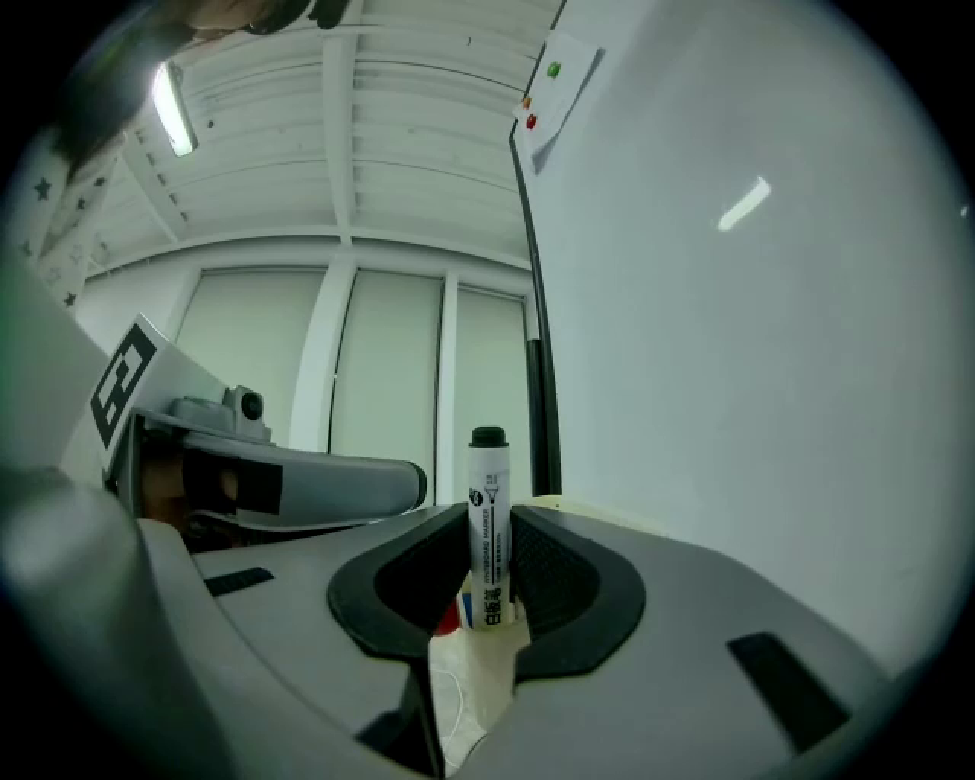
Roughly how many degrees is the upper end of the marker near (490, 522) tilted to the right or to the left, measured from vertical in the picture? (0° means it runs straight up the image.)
Left by 1 deg
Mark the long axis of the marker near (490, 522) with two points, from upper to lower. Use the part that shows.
(489, 427) and (491, 628)
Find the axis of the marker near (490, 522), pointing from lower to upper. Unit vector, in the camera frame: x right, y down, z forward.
[-0.01, -0.99, 0.15]
